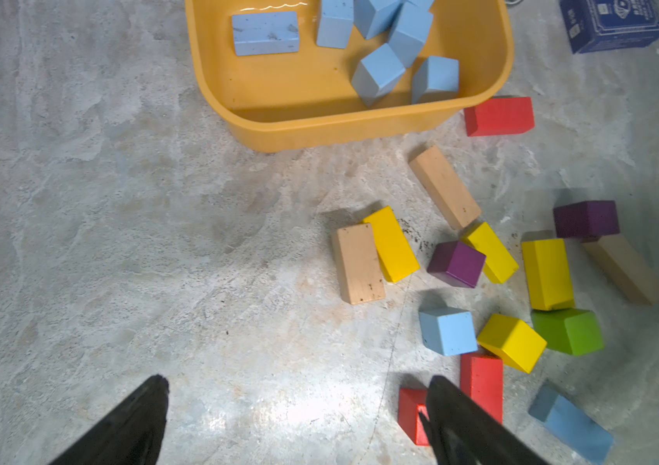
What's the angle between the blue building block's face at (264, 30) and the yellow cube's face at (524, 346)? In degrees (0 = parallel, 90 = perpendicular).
1 degree.
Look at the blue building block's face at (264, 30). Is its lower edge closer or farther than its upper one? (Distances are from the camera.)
Closer.
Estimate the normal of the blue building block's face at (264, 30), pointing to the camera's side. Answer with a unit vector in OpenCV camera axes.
x=0.19, y=-0.15, z=-0.97
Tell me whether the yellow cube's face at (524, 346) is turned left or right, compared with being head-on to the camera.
Right.
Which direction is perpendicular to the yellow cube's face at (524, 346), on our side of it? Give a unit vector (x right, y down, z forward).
x=0.19, y=-0.12, z=-0.97
